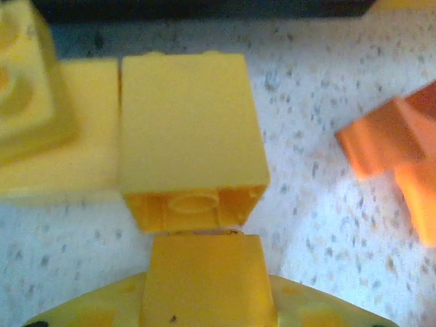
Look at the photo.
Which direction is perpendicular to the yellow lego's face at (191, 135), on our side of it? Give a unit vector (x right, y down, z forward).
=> x=0.07, y=-0.39, z=-0.92
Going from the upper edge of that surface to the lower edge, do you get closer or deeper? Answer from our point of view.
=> Closer
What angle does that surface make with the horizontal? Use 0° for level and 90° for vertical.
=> 12°
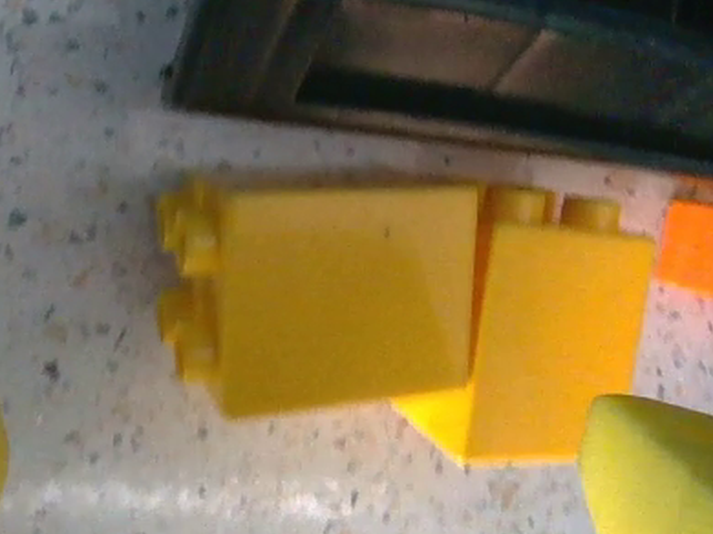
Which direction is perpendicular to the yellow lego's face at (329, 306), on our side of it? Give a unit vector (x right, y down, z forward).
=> x=0.40, y=0.22, z=-0.89
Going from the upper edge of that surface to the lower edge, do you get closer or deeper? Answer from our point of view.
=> Deeper
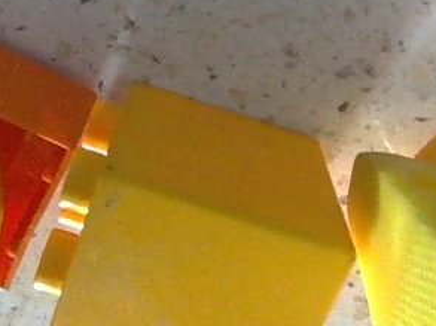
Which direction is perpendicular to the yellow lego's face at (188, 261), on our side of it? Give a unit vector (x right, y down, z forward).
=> x=0.00, y=0.54, z=-0.84
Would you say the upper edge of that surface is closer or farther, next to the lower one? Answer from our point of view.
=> Closer
